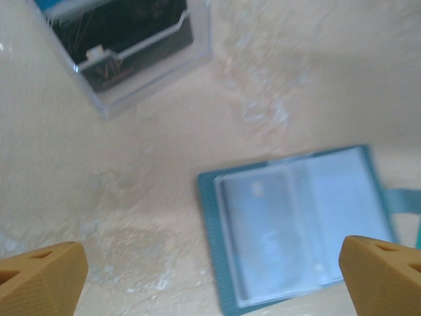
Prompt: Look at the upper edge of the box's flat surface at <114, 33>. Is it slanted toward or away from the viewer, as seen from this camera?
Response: Toward the viewer

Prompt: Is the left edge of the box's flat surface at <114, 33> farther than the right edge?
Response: Nope

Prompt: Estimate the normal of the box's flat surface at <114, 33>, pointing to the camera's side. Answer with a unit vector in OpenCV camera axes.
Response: [0.60, 0.62, -0.51]

